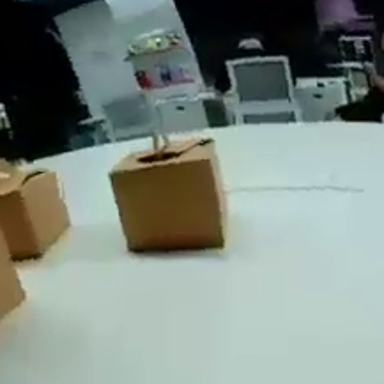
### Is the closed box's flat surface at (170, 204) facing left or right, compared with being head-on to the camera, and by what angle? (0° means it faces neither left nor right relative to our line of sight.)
12° left

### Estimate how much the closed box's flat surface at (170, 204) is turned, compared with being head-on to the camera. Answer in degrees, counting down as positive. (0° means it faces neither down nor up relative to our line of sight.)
20

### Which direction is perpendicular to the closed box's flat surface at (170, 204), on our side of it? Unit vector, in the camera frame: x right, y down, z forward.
[-0.14, 0.31, -0.94]

